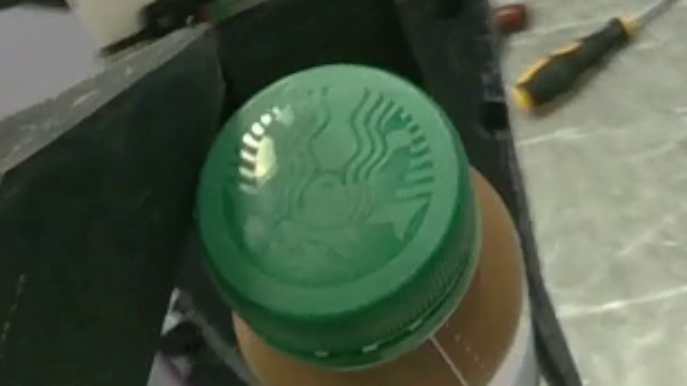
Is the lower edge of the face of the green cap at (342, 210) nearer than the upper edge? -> Yes
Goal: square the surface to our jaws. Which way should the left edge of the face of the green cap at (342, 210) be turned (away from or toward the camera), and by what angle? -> Turn it 3 degrees toward the camera
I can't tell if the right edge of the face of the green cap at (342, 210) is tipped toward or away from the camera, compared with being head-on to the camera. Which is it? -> Toward
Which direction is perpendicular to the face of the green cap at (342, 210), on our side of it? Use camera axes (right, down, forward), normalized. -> x=-0.22, y=-0.26, z=-0.94
